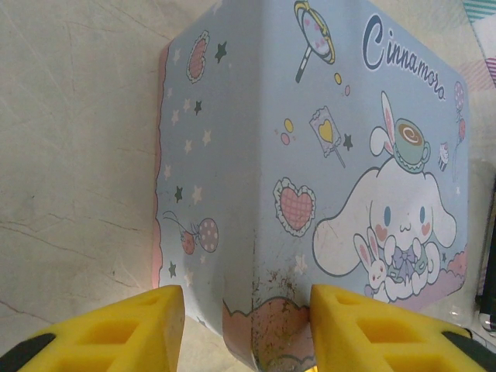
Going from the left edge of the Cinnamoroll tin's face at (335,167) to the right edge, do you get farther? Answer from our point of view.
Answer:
Yes
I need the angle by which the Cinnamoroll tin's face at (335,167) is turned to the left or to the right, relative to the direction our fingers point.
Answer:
40 degrees right
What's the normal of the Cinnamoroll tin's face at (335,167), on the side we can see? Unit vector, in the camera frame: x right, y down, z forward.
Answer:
(0.61, -0.03, -0.79)
